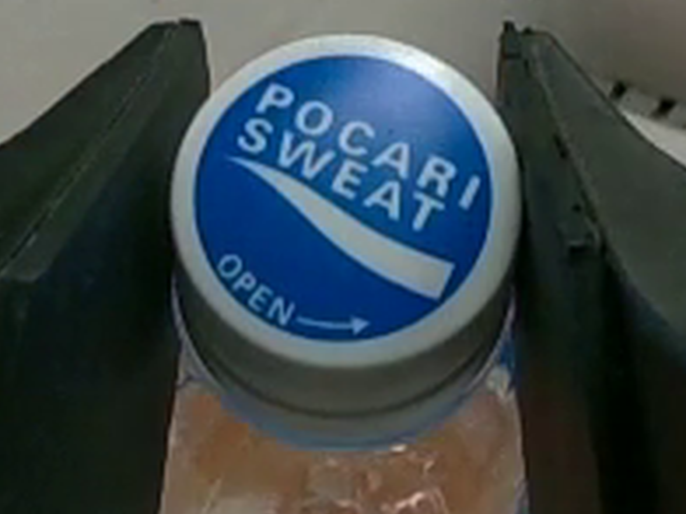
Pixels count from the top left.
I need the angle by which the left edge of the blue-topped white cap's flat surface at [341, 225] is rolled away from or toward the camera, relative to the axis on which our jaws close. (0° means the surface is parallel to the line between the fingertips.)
Toward the camera by 3 degrees.
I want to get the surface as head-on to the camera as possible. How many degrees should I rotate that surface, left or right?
Turn it left by 1 degree.
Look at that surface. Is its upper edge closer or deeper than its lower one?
Deeper.
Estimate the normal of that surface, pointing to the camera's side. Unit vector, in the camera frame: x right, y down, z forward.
x=0.02, y=-0.32, z=-0.95
